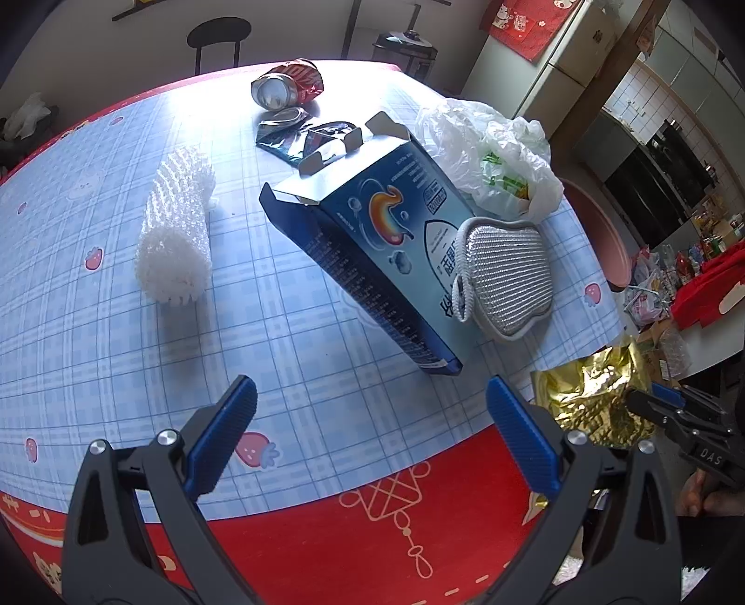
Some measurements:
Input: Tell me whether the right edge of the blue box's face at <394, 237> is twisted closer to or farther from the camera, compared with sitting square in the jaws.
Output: farther
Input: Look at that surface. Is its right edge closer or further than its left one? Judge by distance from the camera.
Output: further
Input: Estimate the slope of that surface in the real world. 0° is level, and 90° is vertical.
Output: 22 deg
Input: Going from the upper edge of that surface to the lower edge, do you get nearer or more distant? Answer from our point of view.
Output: nearer
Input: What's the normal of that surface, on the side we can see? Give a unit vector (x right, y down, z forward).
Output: x=0.54, y=-0.21, z=-0.81
